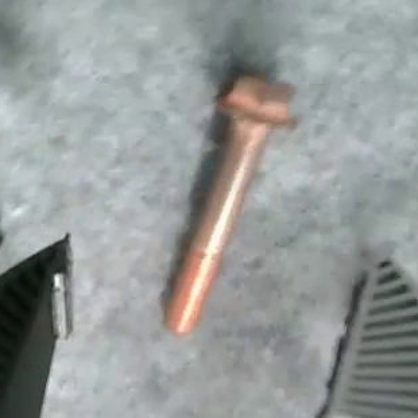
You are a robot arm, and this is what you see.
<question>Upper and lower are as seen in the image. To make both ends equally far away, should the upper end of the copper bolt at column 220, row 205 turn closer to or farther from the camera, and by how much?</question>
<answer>turn it farther from the camera by 22 degrees</answer>
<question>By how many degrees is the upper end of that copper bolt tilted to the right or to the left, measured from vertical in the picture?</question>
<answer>right by 20 degrees</answer>
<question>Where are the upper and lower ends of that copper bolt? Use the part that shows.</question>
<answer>column 269, row 77 and column 173, row 332</answer>
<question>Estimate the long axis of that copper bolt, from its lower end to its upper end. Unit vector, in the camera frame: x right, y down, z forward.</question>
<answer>[0.32, -0.87, -0.36]</answer>
